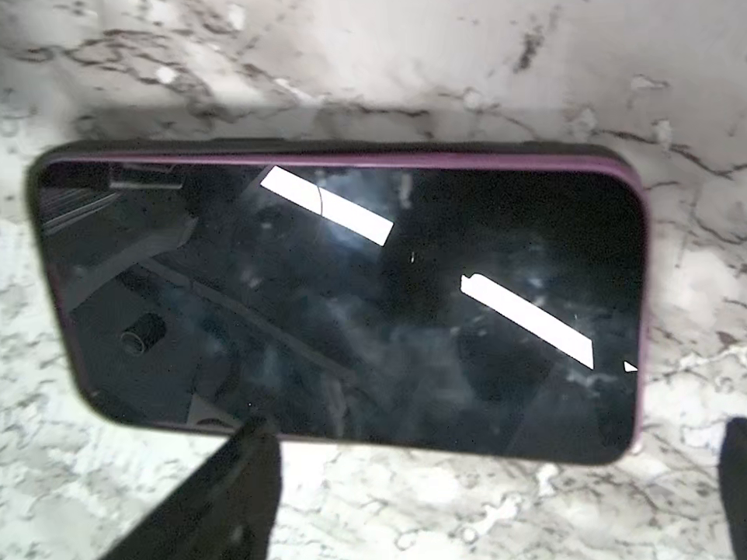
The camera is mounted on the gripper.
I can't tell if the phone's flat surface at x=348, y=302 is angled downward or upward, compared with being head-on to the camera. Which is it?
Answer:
Downward
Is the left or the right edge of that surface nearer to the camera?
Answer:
The right edge
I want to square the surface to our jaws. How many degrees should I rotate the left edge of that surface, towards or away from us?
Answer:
Turn it 6 deg towards us
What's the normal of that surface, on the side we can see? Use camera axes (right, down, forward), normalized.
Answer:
(-0.31, 0.49, -0.82)
